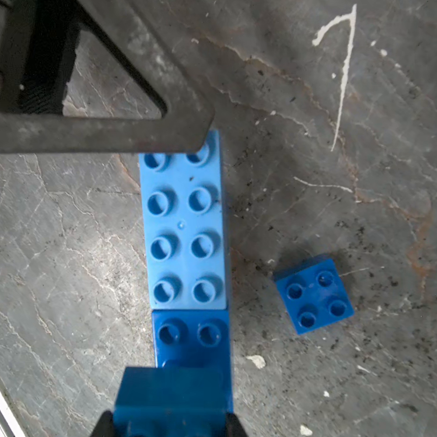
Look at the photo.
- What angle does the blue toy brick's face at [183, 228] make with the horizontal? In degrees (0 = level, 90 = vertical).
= 6°
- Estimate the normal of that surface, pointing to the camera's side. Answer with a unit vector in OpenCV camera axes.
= (0.02, -0.02, -1.00)
